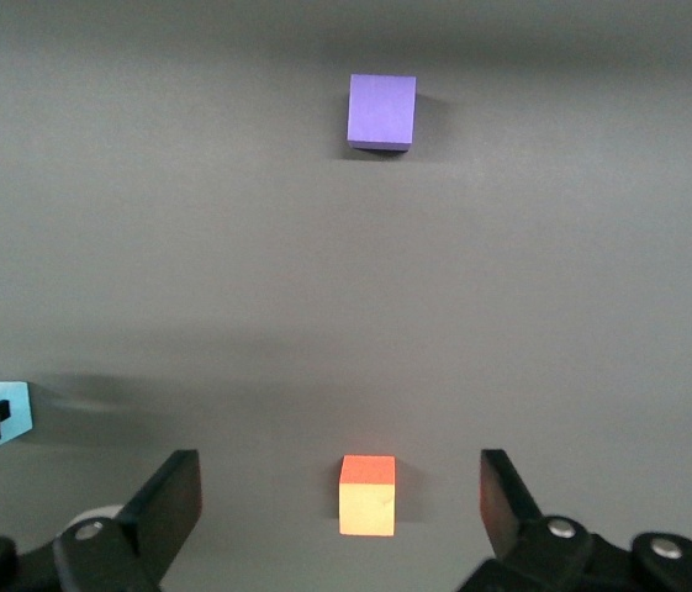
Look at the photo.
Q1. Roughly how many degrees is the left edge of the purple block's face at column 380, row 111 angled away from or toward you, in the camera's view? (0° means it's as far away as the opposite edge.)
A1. Away by 3 deg.

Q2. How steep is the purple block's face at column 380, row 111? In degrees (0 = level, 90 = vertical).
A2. 2 deg.

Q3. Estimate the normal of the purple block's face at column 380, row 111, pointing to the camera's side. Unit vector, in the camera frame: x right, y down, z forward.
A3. (-0.12, 0.17, -0.98)

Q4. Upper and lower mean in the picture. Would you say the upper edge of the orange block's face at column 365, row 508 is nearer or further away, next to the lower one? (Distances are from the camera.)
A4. Nearer.

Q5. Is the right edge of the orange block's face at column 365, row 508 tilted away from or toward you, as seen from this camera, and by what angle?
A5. Toward by 2 deg.

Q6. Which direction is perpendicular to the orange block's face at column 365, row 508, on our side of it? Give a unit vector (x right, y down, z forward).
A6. (-0.07, 0.15, -0.99)

